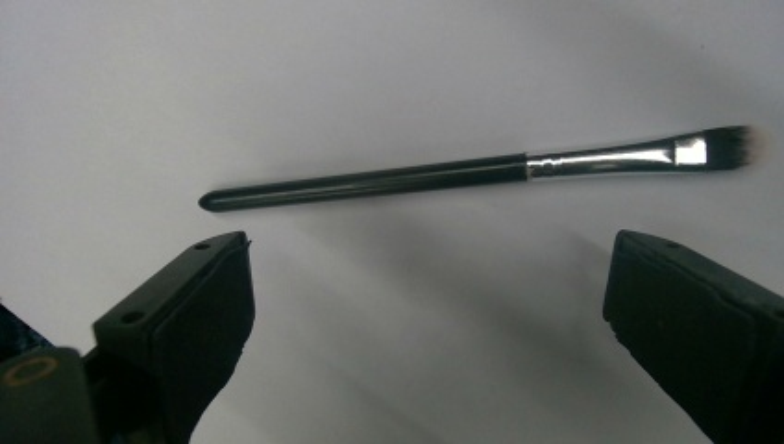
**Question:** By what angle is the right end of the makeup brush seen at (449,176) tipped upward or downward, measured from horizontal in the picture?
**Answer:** 6 deg up

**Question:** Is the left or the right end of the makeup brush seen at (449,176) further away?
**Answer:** left

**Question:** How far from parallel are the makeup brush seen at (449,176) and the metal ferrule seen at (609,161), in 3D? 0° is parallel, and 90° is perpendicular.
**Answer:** 1 deg

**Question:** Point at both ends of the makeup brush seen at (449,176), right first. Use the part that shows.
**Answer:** (755,145) and (198,202)

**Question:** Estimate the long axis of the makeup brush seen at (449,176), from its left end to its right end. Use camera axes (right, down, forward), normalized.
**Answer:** (0.96, -0.07, -0.26)

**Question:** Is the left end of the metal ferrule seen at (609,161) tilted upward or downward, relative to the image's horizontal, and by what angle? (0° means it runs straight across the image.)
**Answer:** 5 deg down

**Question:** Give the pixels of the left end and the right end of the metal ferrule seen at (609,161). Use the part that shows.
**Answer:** (527,168) and (707,152)

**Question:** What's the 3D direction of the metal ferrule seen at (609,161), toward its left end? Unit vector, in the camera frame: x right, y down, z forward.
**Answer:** (-0.96, 0.06, 0.26)

